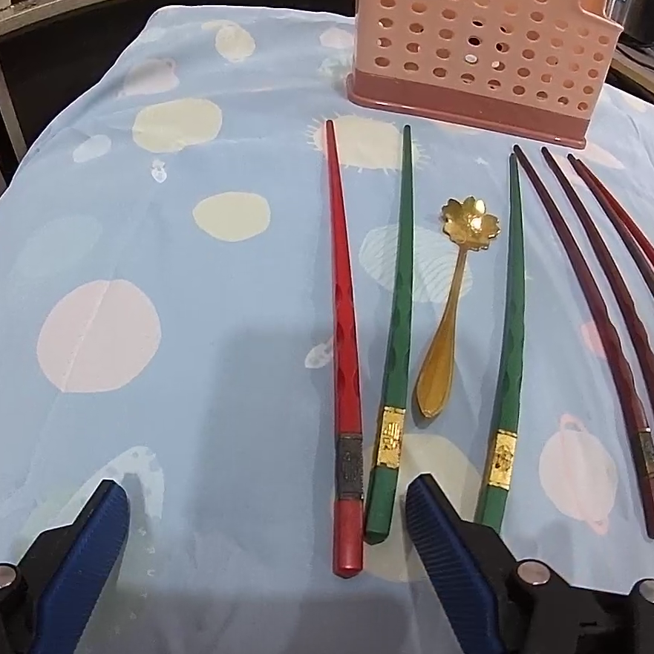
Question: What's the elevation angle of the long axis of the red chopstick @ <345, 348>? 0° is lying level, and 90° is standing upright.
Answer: 1 deg

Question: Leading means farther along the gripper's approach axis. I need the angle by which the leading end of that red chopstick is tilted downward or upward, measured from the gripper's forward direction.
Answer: 39 deg upward

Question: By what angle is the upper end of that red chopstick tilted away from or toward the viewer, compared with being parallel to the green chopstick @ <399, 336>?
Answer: 1 deg toward the viewer

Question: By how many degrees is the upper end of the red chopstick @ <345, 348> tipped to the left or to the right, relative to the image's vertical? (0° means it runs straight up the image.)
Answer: 2 deg to the left

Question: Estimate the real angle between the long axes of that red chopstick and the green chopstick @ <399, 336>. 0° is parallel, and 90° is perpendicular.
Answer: 10 deg

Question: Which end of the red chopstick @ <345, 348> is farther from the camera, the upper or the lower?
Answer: the upper end

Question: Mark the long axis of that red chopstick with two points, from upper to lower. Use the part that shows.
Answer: <328, 119> and <348, 578>

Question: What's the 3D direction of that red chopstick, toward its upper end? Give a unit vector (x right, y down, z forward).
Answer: (-0.01, -0.77, 0.64)

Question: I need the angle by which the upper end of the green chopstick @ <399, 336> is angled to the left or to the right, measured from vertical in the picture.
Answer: 5 deg to the right

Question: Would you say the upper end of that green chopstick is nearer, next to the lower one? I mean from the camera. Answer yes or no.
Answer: no

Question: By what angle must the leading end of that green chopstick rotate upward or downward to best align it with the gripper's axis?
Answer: turn it 39 deg downward

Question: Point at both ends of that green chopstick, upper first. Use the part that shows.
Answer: <406, 126> and <373, 544>

